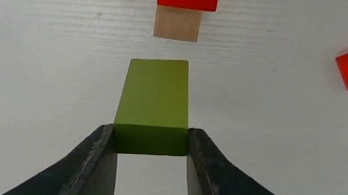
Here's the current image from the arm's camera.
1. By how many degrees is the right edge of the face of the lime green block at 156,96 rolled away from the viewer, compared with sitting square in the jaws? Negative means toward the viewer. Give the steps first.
Normal (right, down, forward): x=0.05, y=-0.86, z=-0.51
Line between the fingertips: x=1.00, y=0.00, z=0.01
Result: 2
